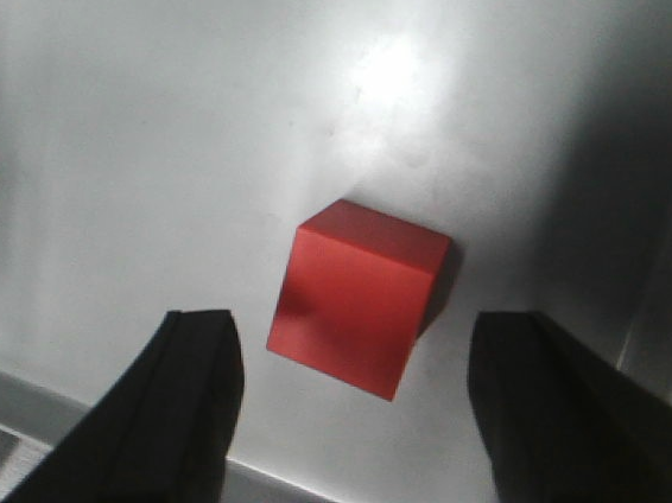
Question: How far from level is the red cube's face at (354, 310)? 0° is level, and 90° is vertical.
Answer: 3°

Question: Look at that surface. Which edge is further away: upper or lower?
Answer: the lower edge

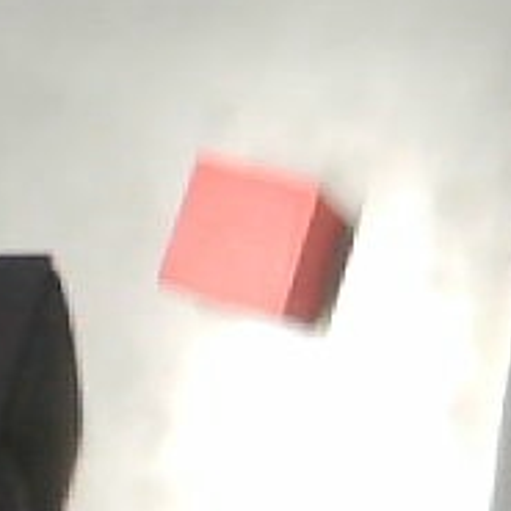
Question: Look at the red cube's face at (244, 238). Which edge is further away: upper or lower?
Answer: the upper edge

